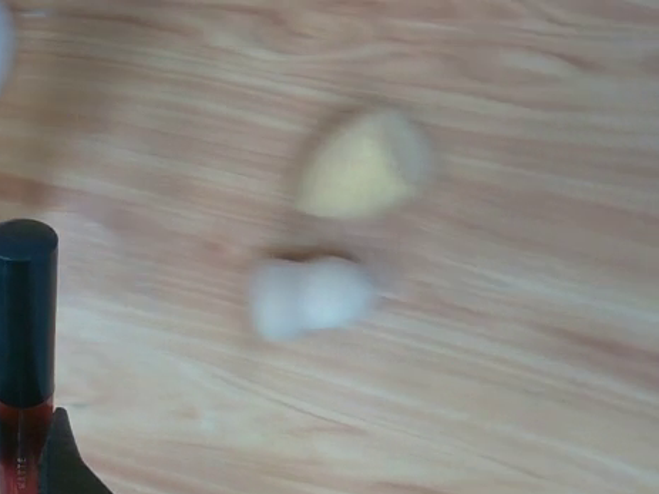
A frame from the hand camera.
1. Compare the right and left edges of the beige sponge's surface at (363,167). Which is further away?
right
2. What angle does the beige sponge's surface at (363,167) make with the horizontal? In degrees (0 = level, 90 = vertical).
0 degrees
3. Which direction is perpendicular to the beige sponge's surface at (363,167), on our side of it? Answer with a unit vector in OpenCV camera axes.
[0.12, 0.15, -0.98]
